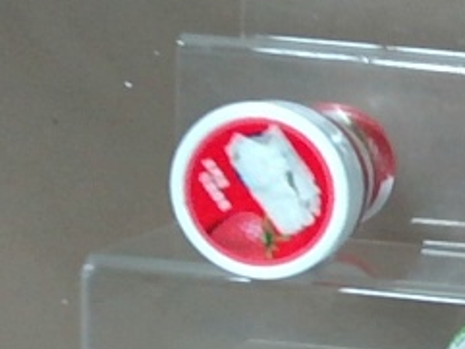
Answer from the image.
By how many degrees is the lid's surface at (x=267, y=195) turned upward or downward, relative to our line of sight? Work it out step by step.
Normal (right, down, forward): [-0.36, 0.12, -0.92]
Result: 9 degrees down

